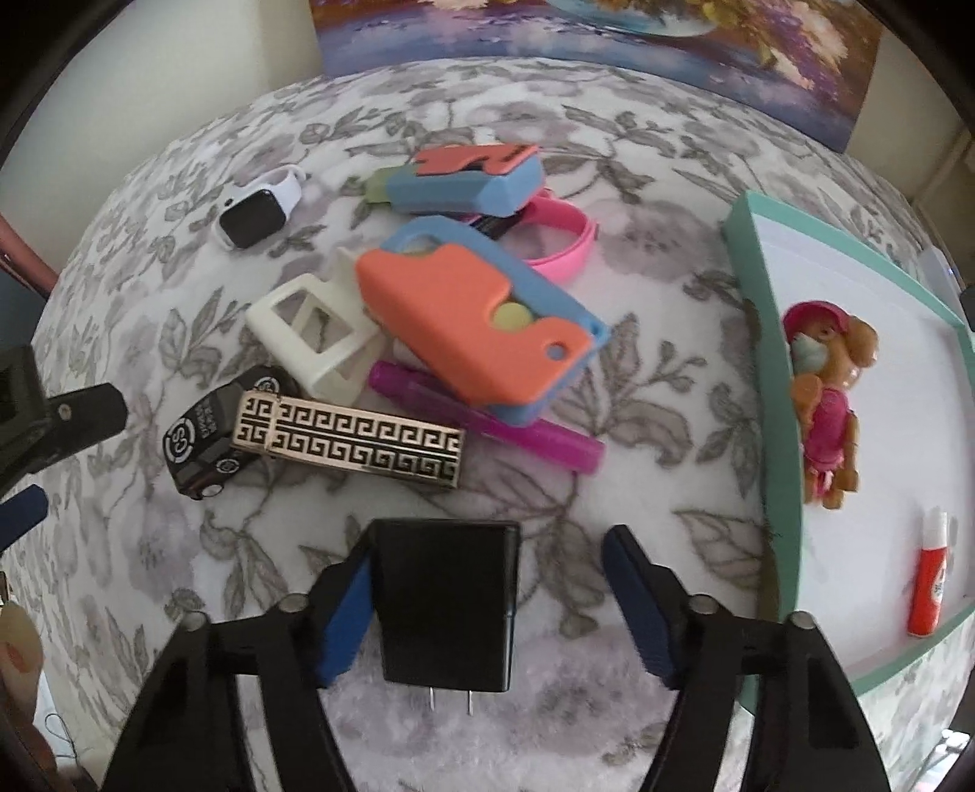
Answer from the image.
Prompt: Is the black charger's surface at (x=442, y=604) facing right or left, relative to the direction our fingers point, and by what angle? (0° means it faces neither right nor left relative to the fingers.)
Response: 3° left

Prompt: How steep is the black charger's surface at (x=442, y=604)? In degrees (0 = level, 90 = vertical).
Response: 10°

